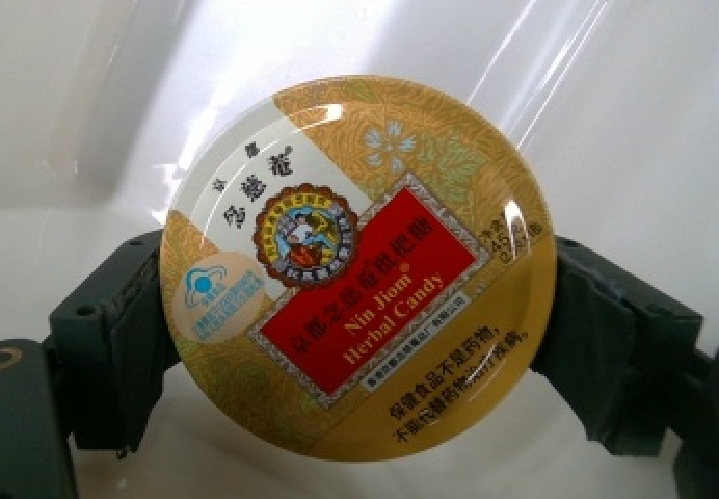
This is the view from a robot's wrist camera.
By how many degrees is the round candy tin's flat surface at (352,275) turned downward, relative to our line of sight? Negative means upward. 13
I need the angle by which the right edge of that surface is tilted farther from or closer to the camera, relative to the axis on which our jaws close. closer by 2°
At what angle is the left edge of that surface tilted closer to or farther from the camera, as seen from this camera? closer by 4°
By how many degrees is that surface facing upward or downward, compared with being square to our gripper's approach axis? up by 9°
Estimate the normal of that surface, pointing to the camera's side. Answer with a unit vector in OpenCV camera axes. [0.09, 0.17, -0.98]
